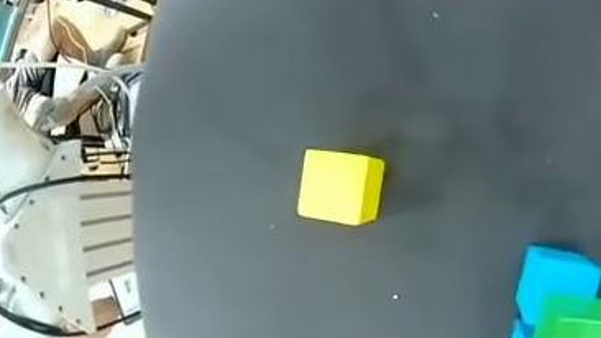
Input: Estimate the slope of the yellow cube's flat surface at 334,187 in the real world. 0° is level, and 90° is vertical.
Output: 1 deg
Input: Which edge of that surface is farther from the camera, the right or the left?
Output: the left edge
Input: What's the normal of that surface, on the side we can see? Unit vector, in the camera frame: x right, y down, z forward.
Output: [-0.45, -0.03, -0.89]
